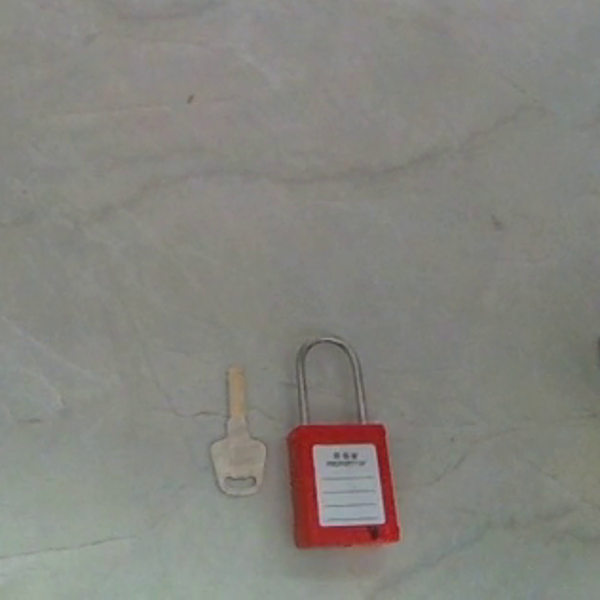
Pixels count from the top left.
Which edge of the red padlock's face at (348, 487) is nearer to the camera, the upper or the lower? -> Lower
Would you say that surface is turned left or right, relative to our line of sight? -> Right
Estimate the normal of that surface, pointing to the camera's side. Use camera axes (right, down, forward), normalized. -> (0.25, -0.34, -0.91)
